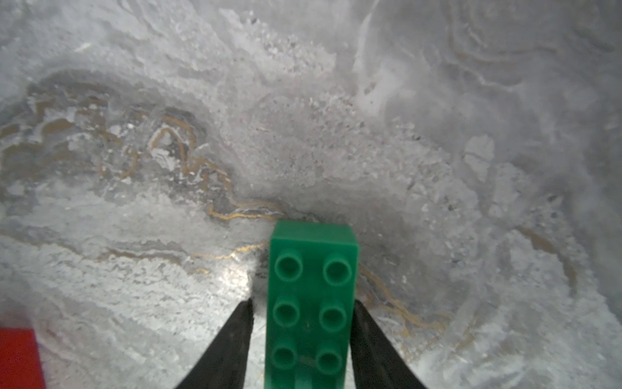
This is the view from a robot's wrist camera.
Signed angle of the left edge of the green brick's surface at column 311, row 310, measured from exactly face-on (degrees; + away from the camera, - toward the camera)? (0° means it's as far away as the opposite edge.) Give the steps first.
Normal (right, down, forward): x=0.03, y=0.14, z=-0.99
Result: -2

